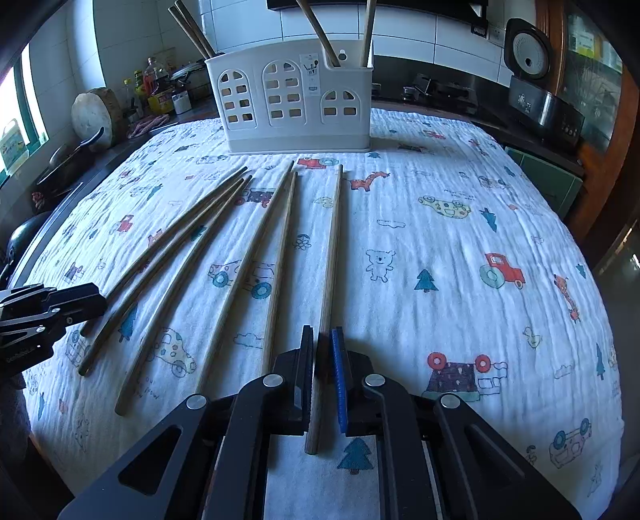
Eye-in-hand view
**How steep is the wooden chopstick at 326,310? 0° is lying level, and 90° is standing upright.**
1 degree

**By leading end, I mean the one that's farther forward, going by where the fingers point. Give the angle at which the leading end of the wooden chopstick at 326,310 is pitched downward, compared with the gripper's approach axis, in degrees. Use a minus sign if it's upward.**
-38

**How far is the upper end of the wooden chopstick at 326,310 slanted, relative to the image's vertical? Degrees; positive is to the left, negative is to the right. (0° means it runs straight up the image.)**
-6

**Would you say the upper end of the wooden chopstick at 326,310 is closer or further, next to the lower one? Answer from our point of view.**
Further

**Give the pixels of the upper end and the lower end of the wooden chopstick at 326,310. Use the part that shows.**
340,164 and 310,454

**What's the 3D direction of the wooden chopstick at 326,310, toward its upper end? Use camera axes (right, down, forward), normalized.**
x=0.10, y=-0.77, z=0.63

